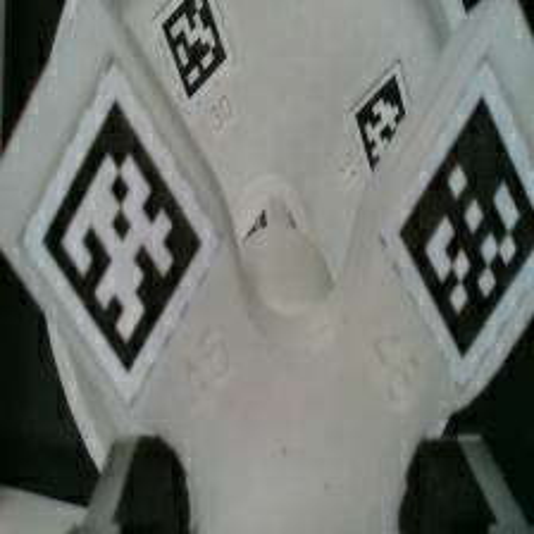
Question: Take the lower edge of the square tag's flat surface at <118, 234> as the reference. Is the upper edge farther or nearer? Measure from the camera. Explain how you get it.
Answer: Normal (right, down, forward): (0.06, 0.30, -0.95)
Result: Nearer

